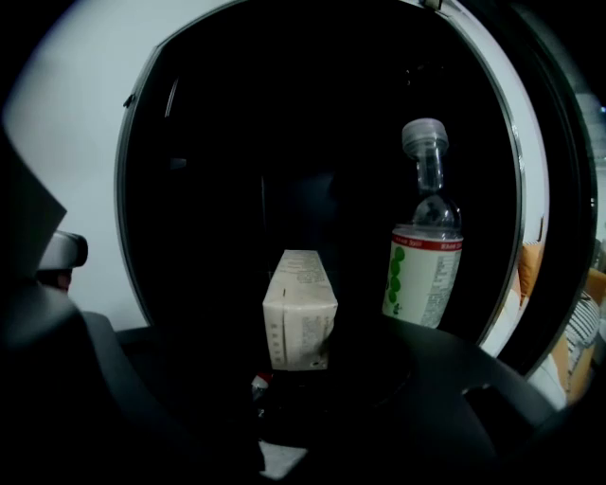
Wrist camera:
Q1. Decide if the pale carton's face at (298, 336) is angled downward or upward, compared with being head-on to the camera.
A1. downward

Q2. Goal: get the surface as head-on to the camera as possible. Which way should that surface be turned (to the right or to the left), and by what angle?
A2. 0 degrees

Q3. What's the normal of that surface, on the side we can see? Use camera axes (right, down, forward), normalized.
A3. [0.03, 0.16, -0.99]

